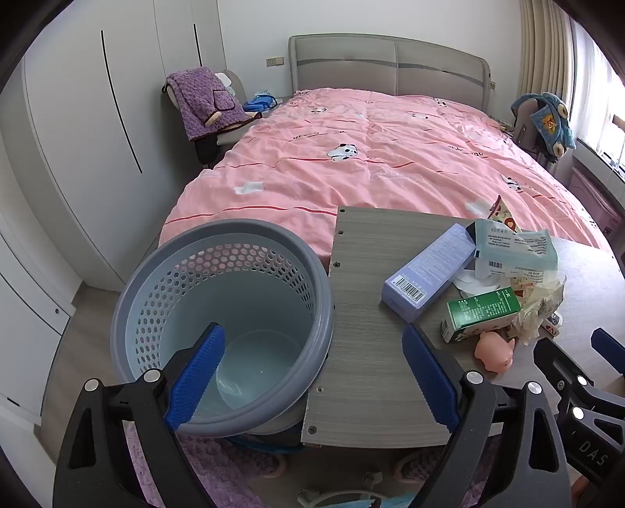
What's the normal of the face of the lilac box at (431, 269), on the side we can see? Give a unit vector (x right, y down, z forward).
x=-0.09, y=-0.70, z=-0.71
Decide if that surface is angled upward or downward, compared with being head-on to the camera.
Upward
